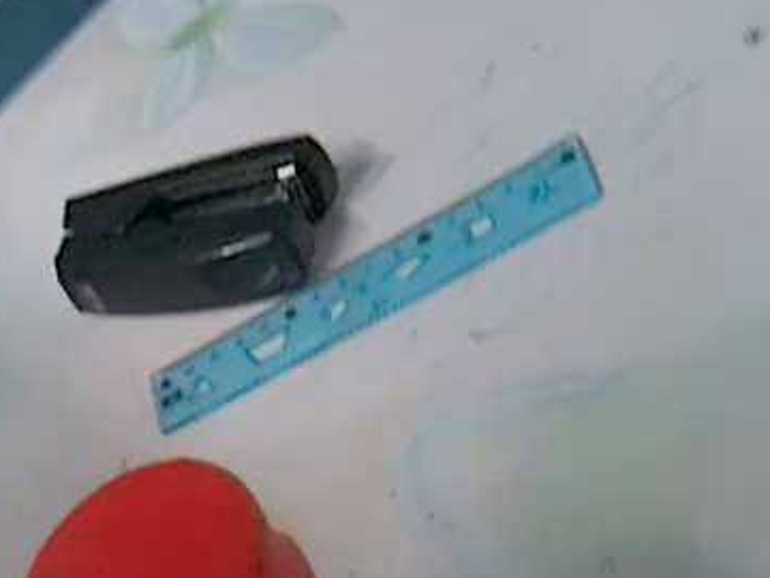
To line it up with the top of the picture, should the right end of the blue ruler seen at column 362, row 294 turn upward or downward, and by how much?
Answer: turn it 29° down
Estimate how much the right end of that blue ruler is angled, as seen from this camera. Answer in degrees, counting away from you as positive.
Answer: -1
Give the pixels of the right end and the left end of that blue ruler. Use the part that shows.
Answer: column 595, row 167 and column 153, row 408
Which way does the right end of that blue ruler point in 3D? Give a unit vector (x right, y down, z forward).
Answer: [0.92, -0.39, -0.01]
